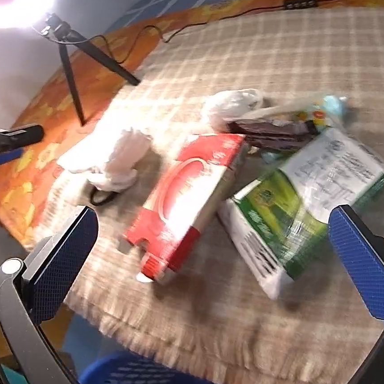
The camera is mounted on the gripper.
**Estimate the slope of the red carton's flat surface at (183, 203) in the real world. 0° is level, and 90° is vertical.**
15 degrees

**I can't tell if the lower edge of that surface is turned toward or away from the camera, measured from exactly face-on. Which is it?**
toward the camera

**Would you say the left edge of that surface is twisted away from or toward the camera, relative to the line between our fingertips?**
away from the camera

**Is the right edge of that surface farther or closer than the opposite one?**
closer

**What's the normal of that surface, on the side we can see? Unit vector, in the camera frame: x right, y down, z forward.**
[-0.56, -0.56, -0.61]

